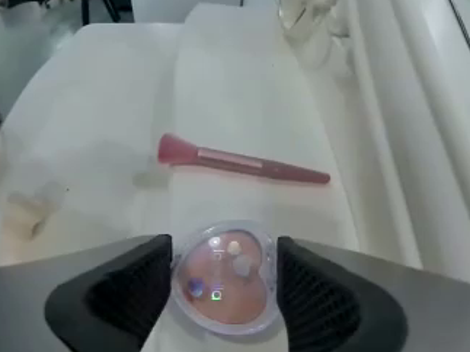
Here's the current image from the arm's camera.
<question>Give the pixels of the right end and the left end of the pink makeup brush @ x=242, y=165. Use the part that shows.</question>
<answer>x=329, y=179 and x=158, y=148</answer>
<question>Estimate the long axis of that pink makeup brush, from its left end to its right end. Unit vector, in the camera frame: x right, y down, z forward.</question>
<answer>[0.98, 0.18, 0.11]</answer>
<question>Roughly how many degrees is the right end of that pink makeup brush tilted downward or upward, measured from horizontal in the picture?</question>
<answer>10° downward</answer>
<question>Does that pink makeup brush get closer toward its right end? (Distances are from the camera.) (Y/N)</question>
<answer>N</answer>
